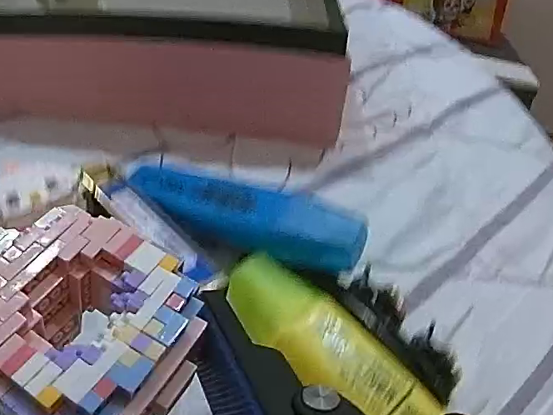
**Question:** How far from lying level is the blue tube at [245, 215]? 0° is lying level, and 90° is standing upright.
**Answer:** 10°

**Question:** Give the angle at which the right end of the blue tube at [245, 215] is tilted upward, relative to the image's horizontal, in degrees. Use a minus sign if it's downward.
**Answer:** -18

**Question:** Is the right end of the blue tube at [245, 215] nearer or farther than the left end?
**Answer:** Nearer

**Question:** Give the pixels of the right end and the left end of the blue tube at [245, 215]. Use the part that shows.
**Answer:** [362, 253] and [127, 177]

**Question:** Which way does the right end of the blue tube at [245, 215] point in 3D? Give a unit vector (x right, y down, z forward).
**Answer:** x=0.89, y=0.27, z=-0.37

